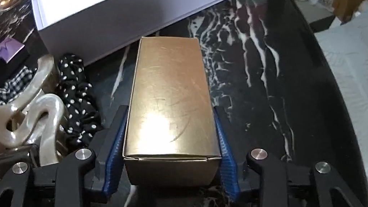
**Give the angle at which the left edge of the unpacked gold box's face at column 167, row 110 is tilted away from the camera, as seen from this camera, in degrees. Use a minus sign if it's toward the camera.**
0

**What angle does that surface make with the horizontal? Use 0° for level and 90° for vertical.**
8°

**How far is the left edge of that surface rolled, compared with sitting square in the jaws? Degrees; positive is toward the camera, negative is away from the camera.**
1

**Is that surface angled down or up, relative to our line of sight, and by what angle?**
36° up

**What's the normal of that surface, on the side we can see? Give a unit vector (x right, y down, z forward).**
(0.05, -0.62, -0.78)

